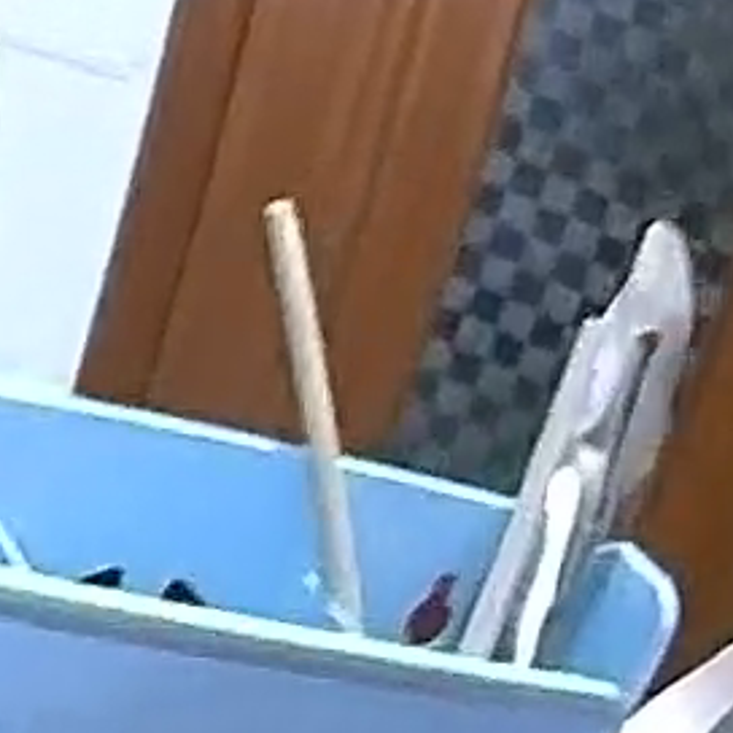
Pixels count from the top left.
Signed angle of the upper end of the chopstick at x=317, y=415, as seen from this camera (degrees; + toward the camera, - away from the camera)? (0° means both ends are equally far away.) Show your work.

Ends: upper x=275, y=199; lower x=348, y=634
Axis, lower to upper (right, down, forward): x=-0.14, y=-0.97, z=-0.20
Result: 13

